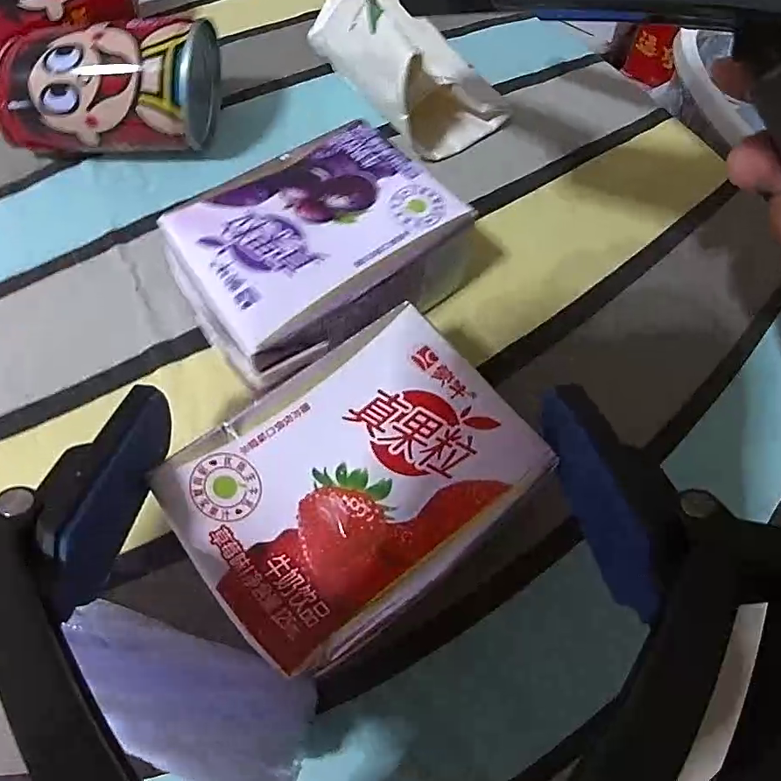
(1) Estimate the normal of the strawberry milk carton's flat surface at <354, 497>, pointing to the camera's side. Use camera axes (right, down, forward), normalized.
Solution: [0.04, -0.39, -0.92]
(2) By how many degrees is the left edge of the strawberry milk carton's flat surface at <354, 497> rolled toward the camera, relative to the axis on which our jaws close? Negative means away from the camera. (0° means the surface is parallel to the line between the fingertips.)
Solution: -2
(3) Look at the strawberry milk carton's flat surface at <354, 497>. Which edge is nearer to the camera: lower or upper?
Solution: lower
